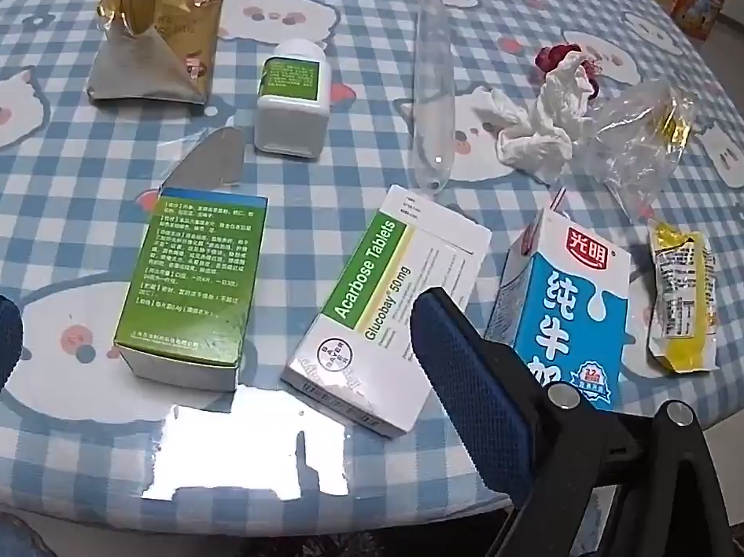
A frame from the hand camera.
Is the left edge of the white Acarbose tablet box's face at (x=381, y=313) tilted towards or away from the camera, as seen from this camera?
Towards.
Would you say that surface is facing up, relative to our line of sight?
Yep.
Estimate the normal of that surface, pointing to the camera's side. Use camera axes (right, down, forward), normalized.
(0.25, -0.41, -0.88)
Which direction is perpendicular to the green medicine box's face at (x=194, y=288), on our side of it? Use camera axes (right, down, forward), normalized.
(0.23, -0.42, -0.88)
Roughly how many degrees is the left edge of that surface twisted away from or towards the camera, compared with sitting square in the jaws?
3° away.
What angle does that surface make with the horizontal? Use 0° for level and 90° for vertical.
2°.
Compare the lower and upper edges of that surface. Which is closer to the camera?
Lower.
